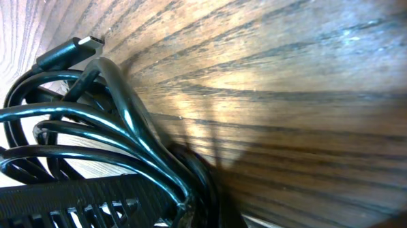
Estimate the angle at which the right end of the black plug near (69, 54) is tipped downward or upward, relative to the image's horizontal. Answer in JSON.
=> {"direction": "up", "degrees": 27}
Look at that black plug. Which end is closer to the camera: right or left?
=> Right
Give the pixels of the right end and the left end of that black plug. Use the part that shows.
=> (100, 38) and (35, 72)
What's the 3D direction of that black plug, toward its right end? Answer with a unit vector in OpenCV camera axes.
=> [0.91, -0.40, -0.15]
